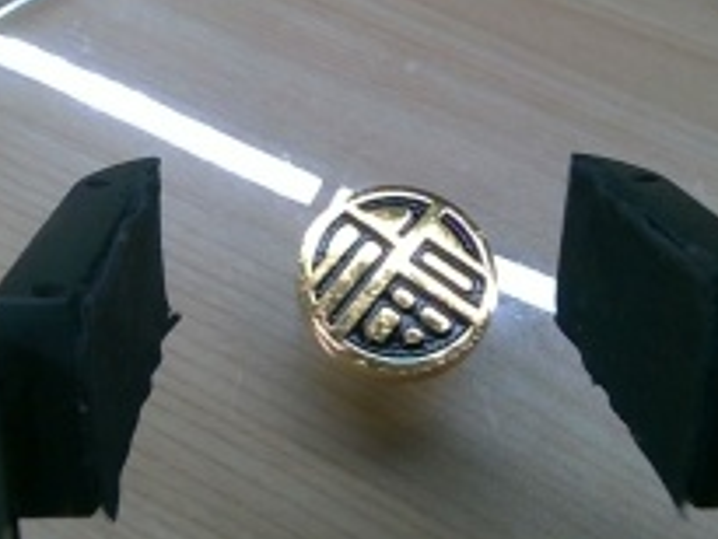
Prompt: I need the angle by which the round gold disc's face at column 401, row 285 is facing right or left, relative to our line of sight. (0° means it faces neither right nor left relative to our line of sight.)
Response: 8 degrees right

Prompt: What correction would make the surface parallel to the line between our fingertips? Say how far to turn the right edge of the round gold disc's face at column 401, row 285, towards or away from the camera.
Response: 0 degrees

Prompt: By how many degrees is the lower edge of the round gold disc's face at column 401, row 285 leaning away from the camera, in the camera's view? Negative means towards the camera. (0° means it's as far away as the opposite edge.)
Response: -15

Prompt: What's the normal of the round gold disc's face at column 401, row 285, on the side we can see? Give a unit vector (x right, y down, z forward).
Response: x=0.08, y=-0.28, z=-0.96

